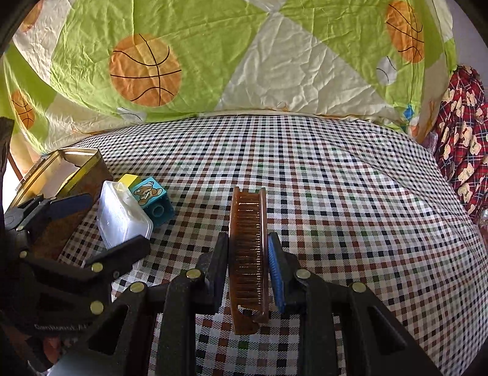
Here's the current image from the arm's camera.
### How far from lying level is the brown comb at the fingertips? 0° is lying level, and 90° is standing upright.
12°

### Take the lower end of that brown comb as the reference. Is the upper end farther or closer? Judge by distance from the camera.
farther

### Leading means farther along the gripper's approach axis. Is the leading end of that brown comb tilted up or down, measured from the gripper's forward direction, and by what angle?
up by 41°

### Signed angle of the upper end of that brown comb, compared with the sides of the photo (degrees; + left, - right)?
1

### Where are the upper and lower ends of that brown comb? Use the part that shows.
<247, 186> and <250, 334>

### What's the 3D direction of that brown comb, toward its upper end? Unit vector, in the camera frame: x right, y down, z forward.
(0.00, -0.82, 0.57)

